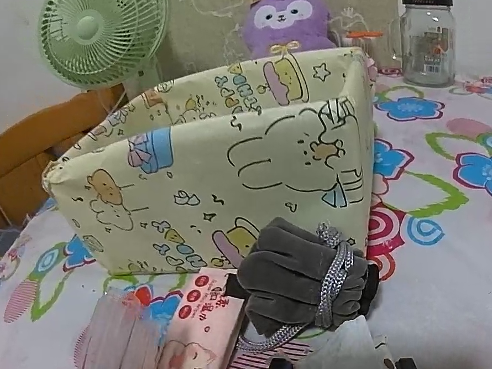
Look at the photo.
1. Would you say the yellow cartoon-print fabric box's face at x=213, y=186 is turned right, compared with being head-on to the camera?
No
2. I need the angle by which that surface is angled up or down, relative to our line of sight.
Down by 36°
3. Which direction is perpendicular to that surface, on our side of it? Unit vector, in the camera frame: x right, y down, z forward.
(-0.25, 0.55, -0.80)
